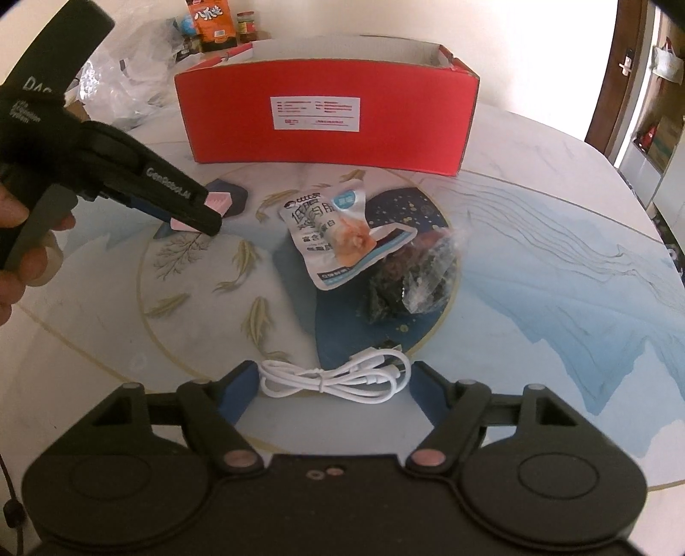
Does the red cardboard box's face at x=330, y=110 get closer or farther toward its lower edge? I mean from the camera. farther
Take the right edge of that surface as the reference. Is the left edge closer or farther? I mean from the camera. farther
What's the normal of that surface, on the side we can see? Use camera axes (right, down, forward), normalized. x=-0.14, y=0.79, z=-0.60
